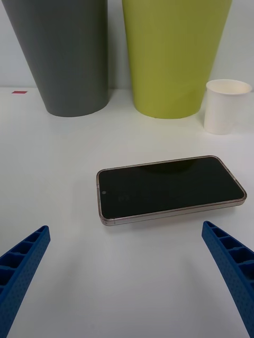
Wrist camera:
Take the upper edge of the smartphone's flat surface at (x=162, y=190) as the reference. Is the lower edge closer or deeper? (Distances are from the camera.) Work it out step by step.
Normal (right, down, forward): x=-0.03, y=-0.74, z=-0.67
Result: closer
